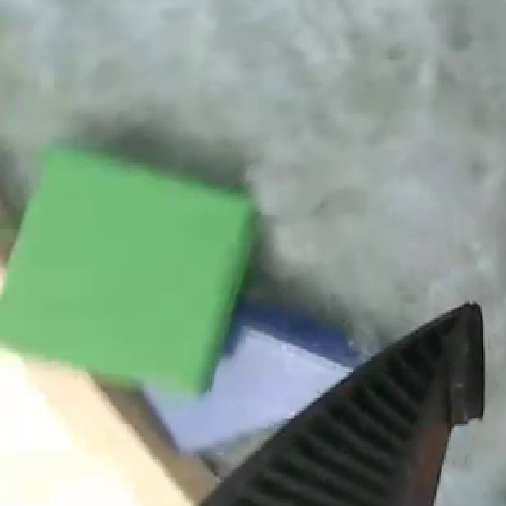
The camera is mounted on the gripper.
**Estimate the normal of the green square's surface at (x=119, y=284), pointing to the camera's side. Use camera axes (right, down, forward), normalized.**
(-0.20, 0.13, -0.97)

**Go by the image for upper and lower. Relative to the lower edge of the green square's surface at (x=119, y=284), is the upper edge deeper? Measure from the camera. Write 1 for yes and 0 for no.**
0

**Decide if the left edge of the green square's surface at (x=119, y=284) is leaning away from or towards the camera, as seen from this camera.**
away

